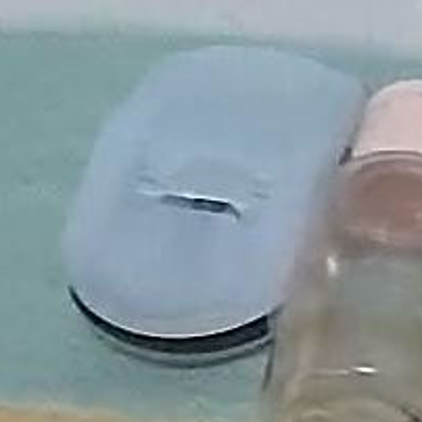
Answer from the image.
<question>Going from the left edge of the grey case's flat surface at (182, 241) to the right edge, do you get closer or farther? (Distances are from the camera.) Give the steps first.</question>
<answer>Normal (right, down, forward): [-0.14, -0.50, -0.85]
Result: Closer</answer>
